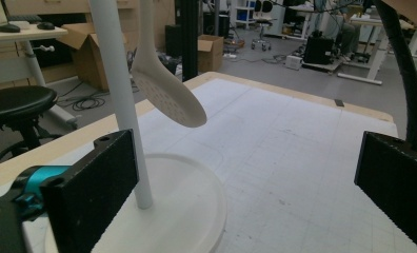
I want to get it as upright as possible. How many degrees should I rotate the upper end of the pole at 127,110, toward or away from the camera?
Turn it 2 deg away from the camera

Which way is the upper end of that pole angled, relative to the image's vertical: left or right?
Left

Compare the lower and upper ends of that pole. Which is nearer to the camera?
The upper end

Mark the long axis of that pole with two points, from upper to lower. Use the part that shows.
98,0 and 152,206

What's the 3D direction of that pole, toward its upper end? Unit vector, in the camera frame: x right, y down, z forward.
(-0.03, -0.83, -0.55)

